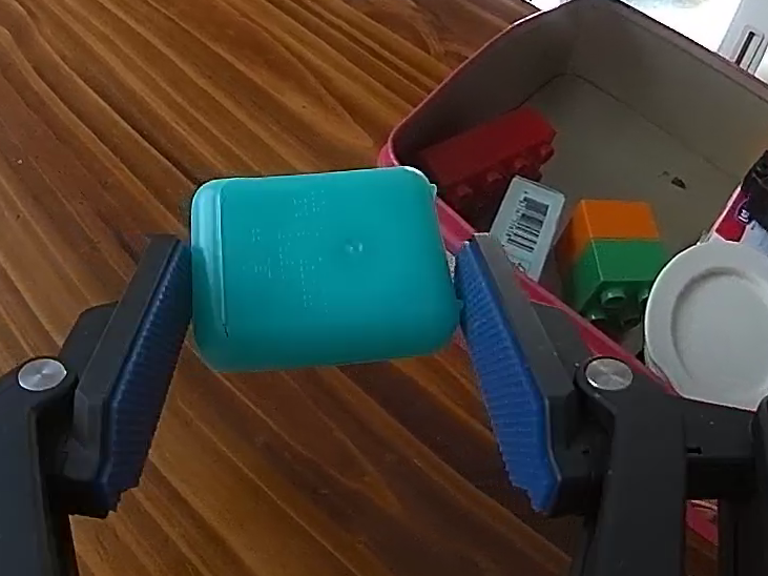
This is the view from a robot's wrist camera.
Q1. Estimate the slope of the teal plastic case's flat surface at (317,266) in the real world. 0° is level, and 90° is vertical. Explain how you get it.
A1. Normal (right, down, forward): (0.11, -0.31, -0.95)
Up: (0.14, -0.51, -0.85)
Result: 13°

